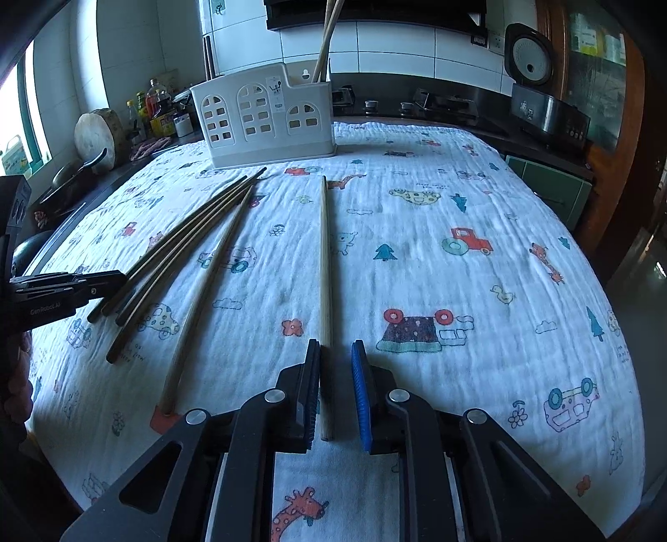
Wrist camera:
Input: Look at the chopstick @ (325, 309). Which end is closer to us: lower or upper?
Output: the lower end
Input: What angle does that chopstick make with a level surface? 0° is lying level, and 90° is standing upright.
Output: 1°
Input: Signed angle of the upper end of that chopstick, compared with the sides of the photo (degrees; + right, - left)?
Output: -1
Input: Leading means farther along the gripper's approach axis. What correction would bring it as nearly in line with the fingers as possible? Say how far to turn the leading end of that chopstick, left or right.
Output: turn it right by 2°
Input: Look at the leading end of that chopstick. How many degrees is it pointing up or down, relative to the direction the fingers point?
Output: up by 34°
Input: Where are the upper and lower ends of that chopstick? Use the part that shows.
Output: (324, 176) and (328, 440)
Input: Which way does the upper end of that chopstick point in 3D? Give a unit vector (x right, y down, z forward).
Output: (-0.03, -0.72, 0.69)
